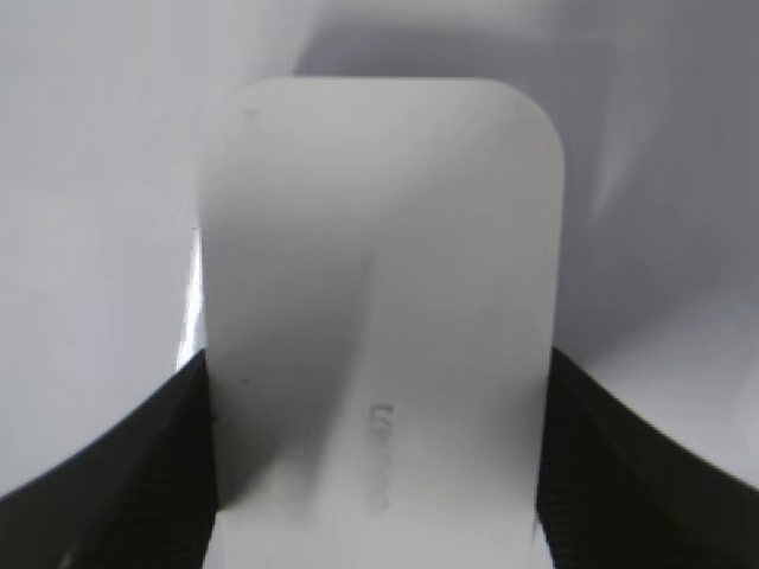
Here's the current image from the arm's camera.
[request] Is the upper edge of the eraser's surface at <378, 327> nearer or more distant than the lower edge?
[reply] nearer
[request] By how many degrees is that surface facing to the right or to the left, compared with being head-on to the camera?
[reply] to the left by 1°
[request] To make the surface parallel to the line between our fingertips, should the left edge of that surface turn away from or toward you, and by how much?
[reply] turn it toward me by 2°
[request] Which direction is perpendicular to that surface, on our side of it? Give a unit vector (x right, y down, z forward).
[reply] (-0.01, 0.27, -0.96)
